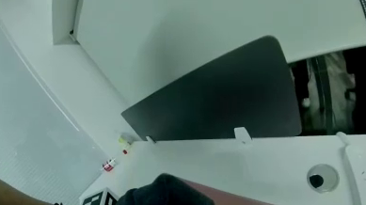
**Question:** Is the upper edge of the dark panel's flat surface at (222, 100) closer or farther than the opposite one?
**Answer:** Closer.

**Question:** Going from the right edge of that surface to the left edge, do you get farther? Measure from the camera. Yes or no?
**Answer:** Yes.

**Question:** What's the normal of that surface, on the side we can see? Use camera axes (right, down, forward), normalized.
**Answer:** x=-0.52, y=0.56, z=-0.65

